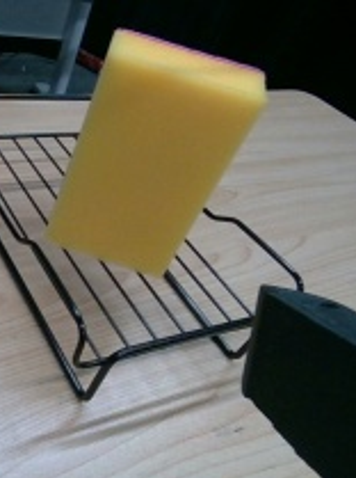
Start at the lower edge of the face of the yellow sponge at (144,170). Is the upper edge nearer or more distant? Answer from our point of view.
nearer
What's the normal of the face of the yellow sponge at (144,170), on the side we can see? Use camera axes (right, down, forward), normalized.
(0.05, 0.60, -0.79)
